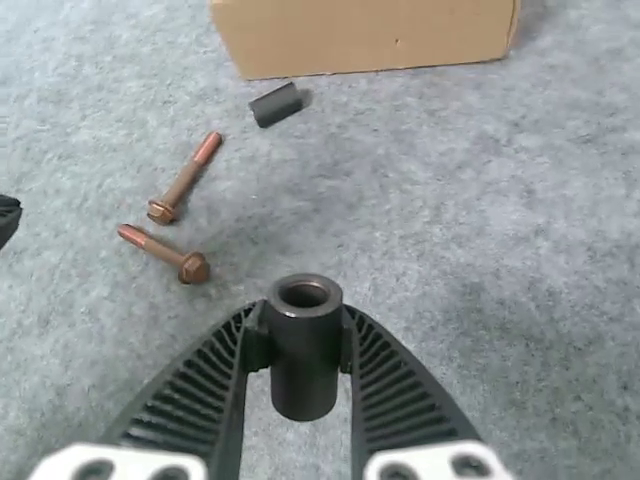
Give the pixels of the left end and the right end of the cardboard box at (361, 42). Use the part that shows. (214, 46) and (515, 38)
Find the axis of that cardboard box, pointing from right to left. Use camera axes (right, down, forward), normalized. x=-0.98, y=-0.05, z=0.20
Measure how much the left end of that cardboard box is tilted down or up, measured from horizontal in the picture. down by 2 degrees
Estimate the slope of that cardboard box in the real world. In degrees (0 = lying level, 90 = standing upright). 4 degrees
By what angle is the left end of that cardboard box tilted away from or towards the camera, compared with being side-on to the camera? away from the camera by 8 degrees
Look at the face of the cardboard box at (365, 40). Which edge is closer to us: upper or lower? the upper edge
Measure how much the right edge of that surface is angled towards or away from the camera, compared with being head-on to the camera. towards the camera by 6 degrees
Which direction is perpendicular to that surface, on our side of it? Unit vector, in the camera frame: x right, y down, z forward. x=-0.13, y=0.91, z=-0.39
